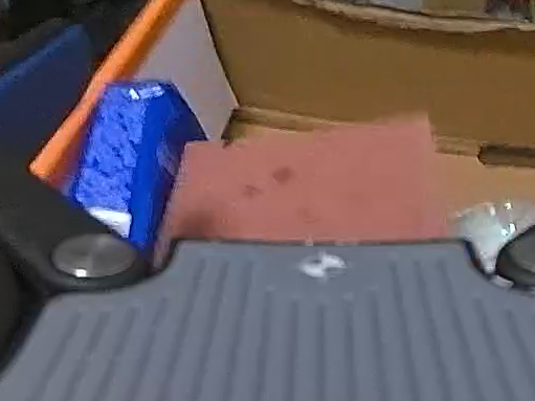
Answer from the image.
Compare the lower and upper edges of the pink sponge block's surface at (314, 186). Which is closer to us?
Lower
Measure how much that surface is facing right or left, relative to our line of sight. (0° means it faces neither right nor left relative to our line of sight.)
9 degrees left
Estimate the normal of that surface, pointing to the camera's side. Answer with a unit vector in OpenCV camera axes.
(-0.14, -0.72, -0.68)
